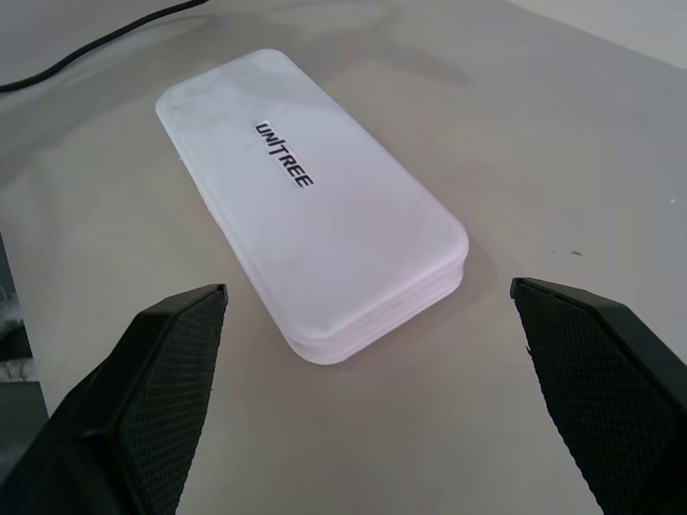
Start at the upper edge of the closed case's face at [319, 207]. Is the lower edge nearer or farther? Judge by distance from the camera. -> nearer
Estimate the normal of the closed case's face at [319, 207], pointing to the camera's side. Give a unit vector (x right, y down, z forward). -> (-0.12, -0.59, -0.80)
